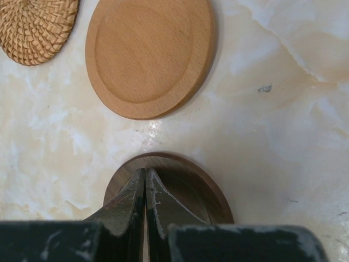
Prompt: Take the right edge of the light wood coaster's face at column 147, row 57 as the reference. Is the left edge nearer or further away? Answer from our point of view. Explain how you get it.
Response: Normal (right, down, forward): x=-0.43, y=0.04, z=-0.90
Result: Further away

